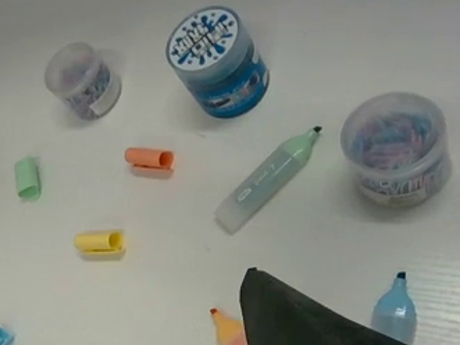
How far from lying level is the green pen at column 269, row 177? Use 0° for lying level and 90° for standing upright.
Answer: 2°
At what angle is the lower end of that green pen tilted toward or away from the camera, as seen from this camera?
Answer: 5° toward
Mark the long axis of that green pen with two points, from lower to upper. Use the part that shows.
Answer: column 221, row 225 and column 319, row 126
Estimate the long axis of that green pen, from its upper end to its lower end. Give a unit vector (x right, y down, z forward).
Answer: (-0.69, 0.72, -0.04)
